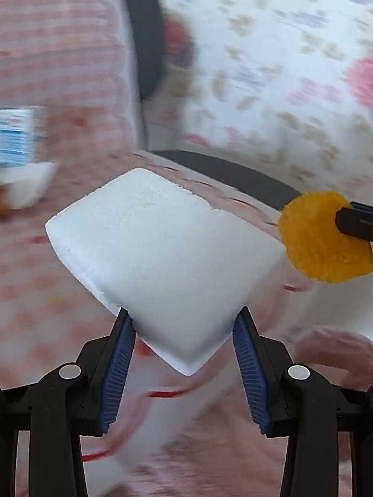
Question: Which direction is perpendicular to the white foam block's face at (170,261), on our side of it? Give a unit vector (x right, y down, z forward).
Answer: x=0.02, y=-0.62, z=-0.79

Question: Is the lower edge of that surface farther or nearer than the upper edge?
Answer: Nearer.

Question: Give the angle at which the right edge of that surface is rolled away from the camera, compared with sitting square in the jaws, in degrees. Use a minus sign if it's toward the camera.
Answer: 0

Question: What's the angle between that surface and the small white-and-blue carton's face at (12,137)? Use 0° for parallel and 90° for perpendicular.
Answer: 74 degrees.

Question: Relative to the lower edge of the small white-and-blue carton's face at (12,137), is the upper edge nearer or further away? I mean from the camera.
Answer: Nearer.

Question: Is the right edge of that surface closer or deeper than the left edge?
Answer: Closer.

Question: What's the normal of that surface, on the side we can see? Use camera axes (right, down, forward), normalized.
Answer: x=-0.10, y=0.58, z=-0.81

